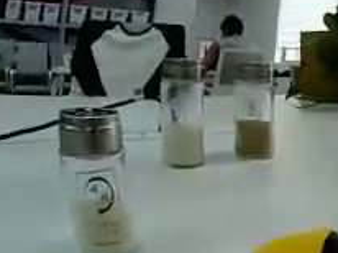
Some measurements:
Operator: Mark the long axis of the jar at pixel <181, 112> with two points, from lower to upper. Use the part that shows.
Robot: <184, 166> and <181, 58>
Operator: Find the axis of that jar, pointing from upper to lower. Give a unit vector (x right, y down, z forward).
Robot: [0.03, 0.99, 0.17]
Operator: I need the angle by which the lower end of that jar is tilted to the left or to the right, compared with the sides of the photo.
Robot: Right by 1°.
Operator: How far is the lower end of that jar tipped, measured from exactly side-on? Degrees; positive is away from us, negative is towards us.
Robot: 8
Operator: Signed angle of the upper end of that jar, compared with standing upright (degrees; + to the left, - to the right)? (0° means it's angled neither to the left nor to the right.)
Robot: 1
